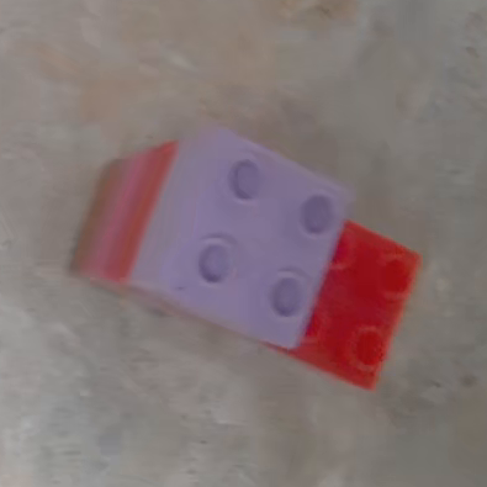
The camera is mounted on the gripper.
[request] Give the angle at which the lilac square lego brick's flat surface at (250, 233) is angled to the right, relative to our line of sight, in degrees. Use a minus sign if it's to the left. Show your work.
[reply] Normal (right, down, forward): (0.46, 0.02, -0.89)
Result: 28
